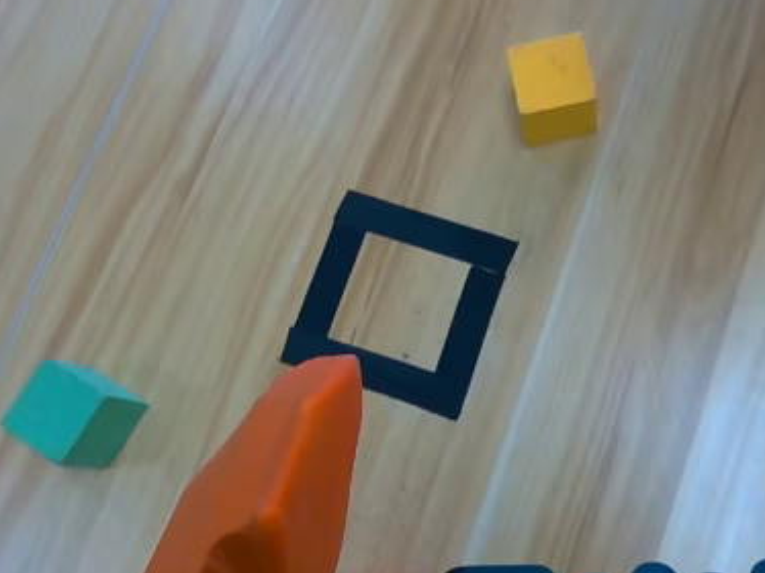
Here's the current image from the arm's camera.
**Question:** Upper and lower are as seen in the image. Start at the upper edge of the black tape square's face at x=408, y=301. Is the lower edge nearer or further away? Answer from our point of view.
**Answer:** Nearer.

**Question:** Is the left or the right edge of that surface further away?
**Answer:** The left edge.

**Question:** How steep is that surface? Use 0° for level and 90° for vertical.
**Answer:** 0°.

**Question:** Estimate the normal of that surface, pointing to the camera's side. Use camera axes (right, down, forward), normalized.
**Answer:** x=-0.26, y=-0.26, z=-0.93

